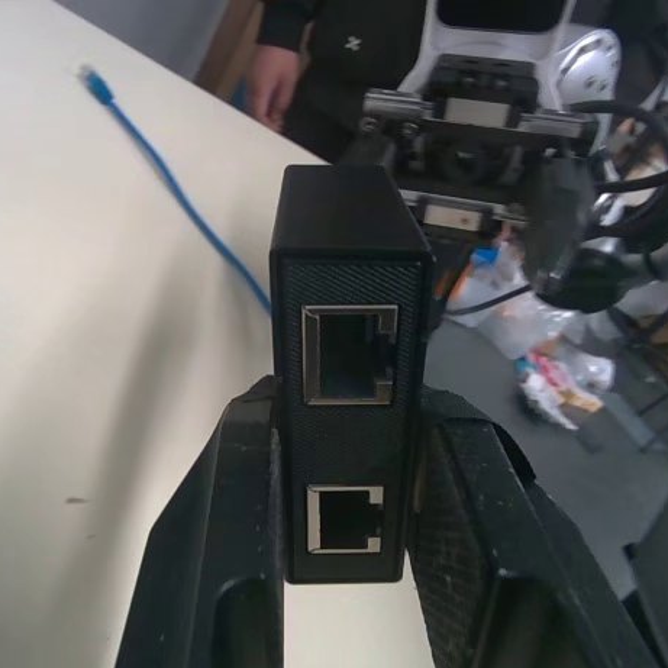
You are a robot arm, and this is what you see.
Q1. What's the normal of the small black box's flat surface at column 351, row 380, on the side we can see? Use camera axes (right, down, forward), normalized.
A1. (-0.03, 0.26, -0.96)

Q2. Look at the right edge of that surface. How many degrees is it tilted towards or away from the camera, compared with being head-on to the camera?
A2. 0°

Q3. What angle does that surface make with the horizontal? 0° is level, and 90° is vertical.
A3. 75°

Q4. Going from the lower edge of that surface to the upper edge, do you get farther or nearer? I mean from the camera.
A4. Nearer

